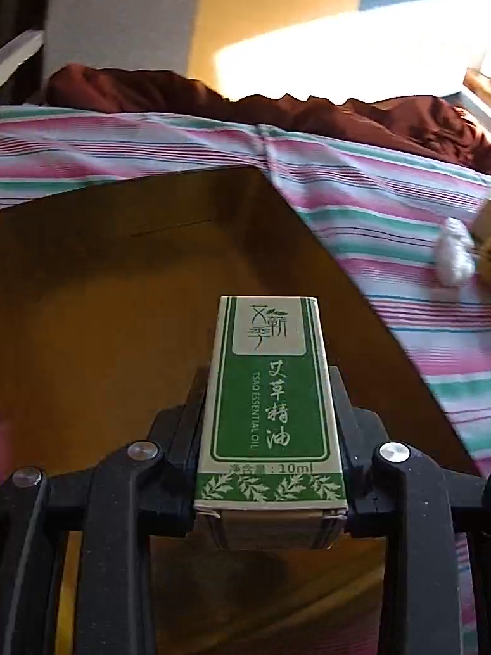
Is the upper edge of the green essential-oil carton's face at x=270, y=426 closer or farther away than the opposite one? farther away
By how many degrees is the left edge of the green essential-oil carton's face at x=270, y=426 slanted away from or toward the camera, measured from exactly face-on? 0 deg
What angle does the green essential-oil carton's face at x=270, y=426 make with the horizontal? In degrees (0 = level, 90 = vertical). 18 deg
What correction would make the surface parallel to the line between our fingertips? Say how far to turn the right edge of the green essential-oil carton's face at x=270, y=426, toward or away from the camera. turn it away from the camera by 1 deg
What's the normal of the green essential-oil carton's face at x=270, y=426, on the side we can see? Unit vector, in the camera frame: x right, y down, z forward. (-0.04, -0.74, -0.67)
